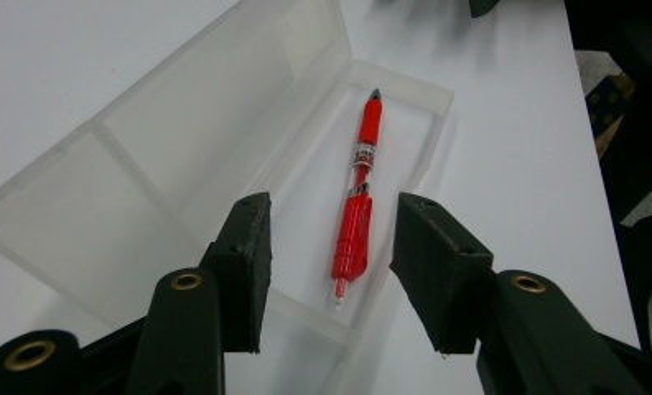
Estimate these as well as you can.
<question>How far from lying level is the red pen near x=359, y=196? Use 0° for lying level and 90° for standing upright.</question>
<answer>2 degrees.</answer>
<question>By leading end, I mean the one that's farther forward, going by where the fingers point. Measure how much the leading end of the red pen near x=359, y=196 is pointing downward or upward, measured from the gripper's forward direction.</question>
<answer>39 degrees upward.</answer>
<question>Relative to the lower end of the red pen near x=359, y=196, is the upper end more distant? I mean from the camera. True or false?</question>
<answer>True.</answer>
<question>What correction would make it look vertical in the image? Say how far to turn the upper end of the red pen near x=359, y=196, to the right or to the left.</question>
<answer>Turn it 9 degrees to the left.</answer>
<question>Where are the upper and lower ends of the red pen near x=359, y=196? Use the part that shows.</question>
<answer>x=375, y=89 and x=343, y=301</answer>
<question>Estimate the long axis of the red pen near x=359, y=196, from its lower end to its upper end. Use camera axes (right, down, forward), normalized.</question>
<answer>(0.17, -0.81, 0.55)</answer>
